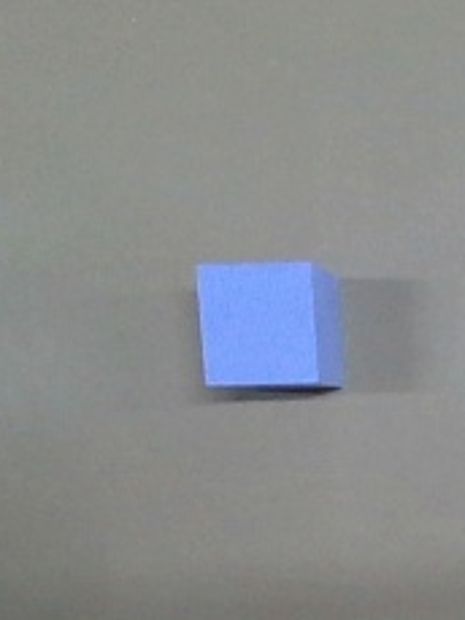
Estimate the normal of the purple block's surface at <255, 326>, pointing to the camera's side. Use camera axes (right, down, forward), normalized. (-0.31, 0.01, -0.95)
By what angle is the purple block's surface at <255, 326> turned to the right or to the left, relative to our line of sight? 17° to the left.
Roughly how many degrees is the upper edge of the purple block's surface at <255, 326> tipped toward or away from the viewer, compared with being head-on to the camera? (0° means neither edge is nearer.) 1° toward the viewer.
